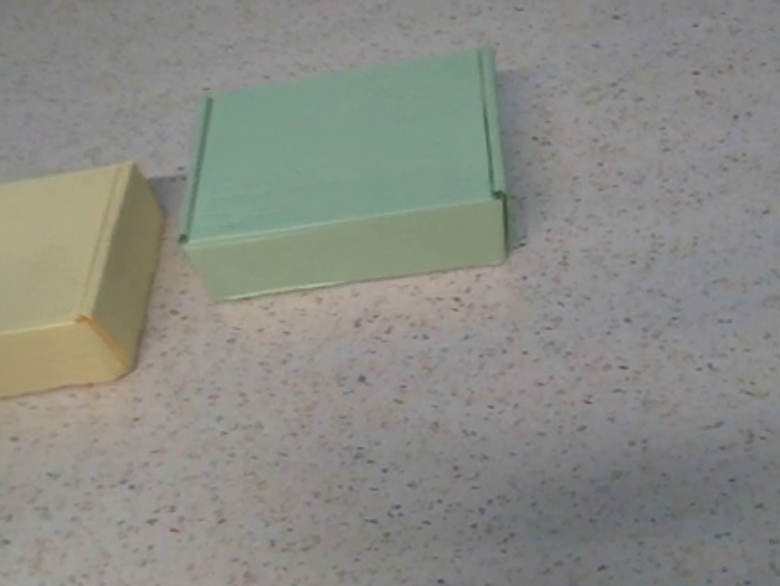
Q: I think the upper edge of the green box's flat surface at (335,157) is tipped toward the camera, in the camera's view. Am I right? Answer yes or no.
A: No.
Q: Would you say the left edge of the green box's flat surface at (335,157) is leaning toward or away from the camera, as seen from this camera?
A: Away.
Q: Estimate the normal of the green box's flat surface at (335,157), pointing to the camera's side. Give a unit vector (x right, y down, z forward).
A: x=-0.19, y=-0.61, z=-0.77
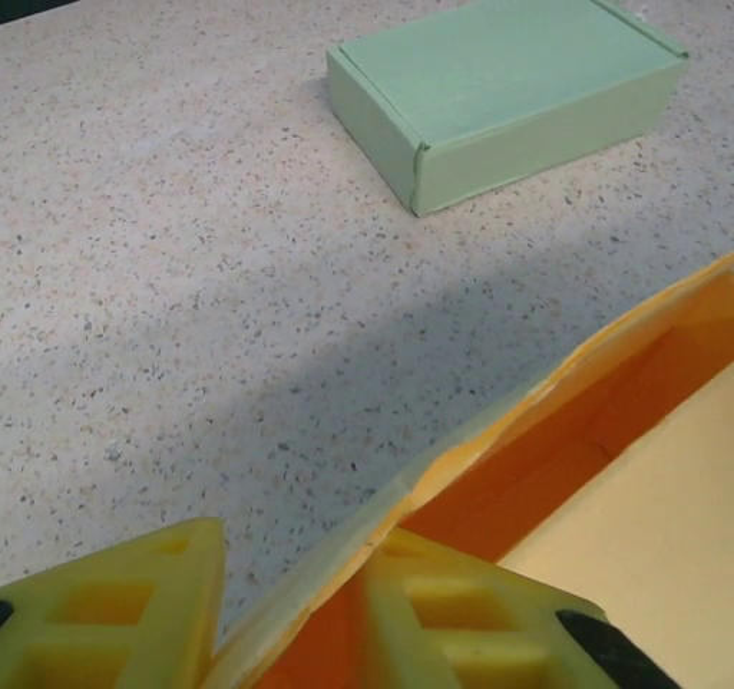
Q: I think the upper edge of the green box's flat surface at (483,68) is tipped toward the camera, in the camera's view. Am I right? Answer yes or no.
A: No.
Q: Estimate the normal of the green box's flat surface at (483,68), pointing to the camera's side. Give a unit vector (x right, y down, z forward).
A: x=0.02, y=-0.53, z=-0.85
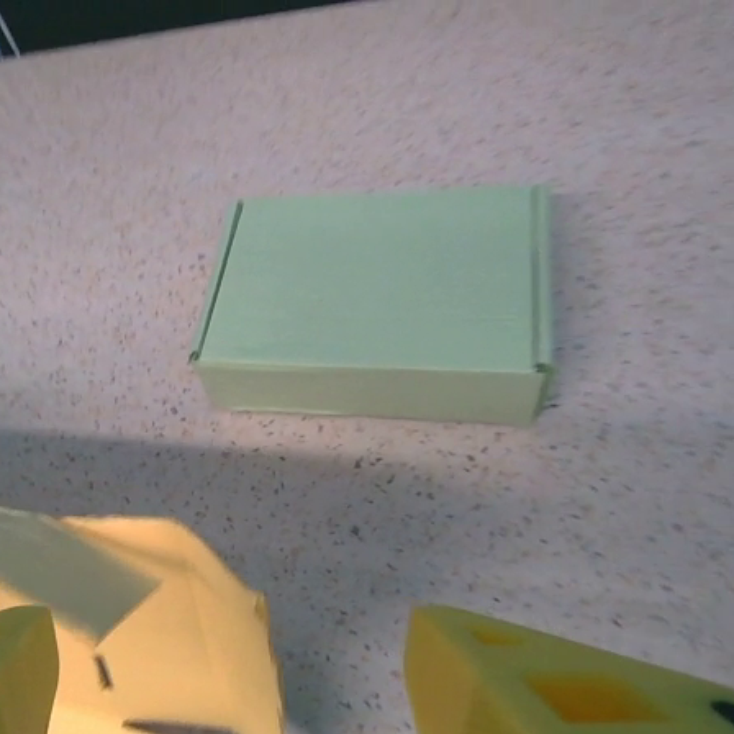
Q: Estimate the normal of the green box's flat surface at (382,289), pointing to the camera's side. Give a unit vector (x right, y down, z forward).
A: x=-0.09, y=-0.54, z=-0.84
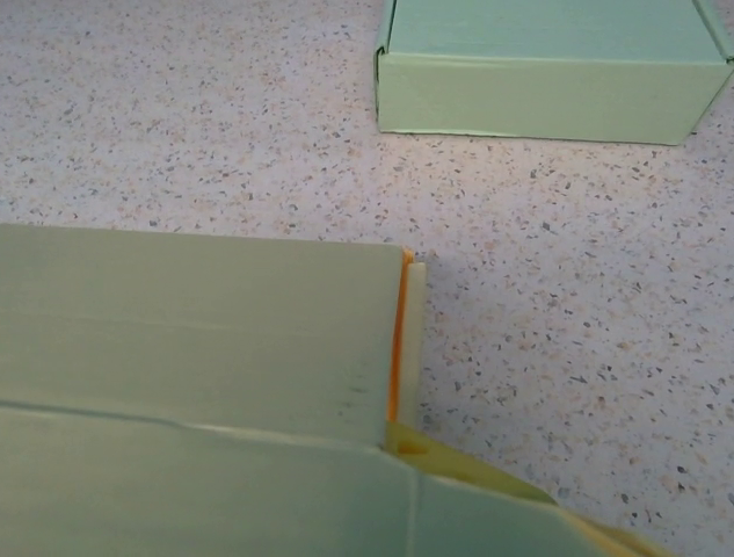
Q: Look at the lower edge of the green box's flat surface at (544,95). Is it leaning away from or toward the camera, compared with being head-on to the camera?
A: Away.
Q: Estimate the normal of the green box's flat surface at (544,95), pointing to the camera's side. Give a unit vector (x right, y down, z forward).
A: x=-0.11, y=0.80, z=-0.58
